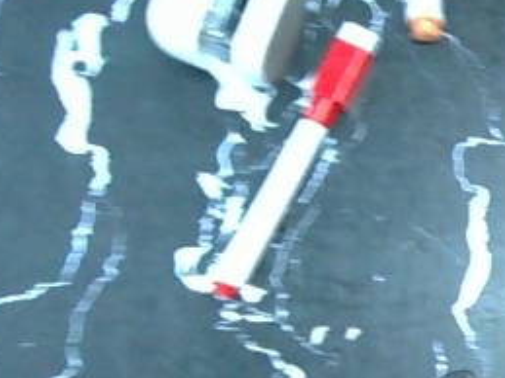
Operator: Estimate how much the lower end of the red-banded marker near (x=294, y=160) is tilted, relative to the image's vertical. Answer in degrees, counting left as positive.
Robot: 30
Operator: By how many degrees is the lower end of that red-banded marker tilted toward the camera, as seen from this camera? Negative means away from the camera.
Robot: 5
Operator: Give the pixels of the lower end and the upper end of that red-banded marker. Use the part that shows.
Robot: (x=217, y=296) and (x=369, y=29)
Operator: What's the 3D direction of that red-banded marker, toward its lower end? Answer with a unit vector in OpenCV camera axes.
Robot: x=-0.47, y=0.88, z=-0.04
